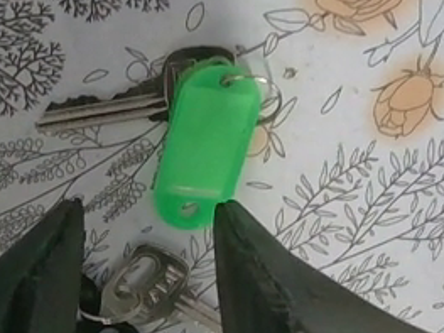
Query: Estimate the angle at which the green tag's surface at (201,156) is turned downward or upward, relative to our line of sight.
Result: down by 29°
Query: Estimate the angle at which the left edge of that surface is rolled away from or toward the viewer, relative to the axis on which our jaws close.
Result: toward by 6°
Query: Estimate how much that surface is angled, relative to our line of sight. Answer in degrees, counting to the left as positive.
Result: -11
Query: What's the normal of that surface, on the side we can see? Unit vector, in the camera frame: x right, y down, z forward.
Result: x=0.19, y=0.49, z=-0.85
